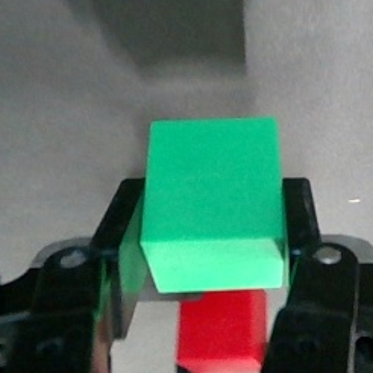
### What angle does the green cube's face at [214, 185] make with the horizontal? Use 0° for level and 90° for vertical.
88°

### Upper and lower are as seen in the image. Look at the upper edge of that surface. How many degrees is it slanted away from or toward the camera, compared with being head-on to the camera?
29° away

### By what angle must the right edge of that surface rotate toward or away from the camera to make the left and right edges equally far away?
Turn it 3° away from the camera

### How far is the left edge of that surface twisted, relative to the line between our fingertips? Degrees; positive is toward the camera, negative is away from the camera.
1

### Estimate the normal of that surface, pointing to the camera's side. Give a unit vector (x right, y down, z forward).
(-0.09, -0.48, -0.87)

